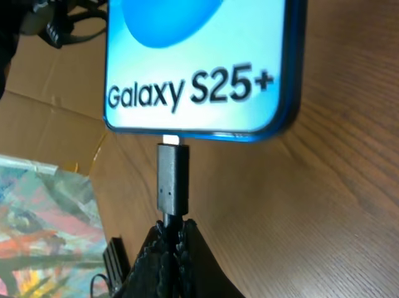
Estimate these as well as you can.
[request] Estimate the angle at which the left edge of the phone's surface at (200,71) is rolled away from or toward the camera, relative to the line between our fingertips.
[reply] Away by 44 degrees
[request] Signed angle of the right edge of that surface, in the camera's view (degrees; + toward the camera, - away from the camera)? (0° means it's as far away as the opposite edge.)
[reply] 38
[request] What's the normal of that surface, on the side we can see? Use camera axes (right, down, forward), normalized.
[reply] x=-0.60, y=0.00, z=-0.80
